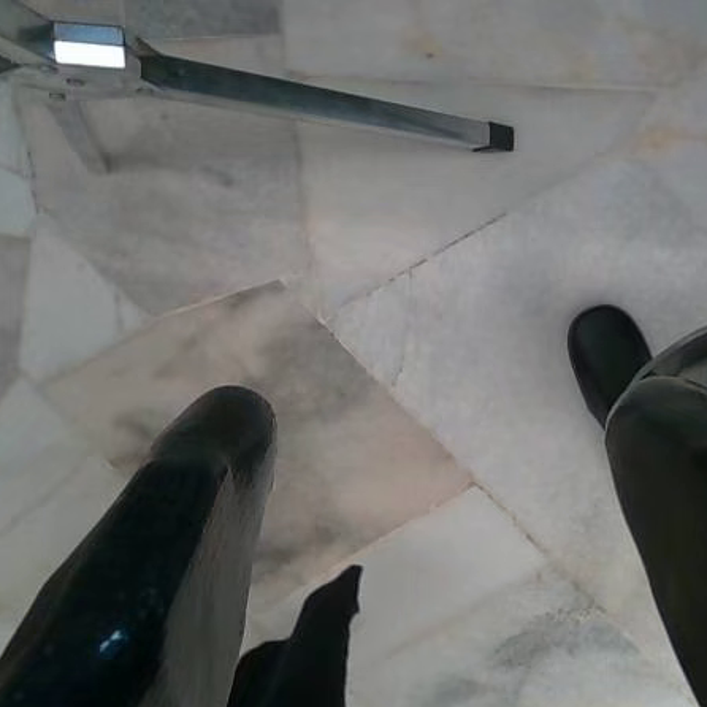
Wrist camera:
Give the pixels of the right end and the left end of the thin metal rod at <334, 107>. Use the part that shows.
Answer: <514, 142> and <139, 71>
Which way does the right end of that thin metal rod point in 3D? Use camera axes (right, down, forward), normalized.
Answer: (0.75, -0.12, 0.65)
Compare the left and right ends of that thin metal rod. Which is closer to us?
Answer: left
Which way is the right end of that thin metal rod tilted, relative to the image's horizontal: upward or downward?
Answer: down
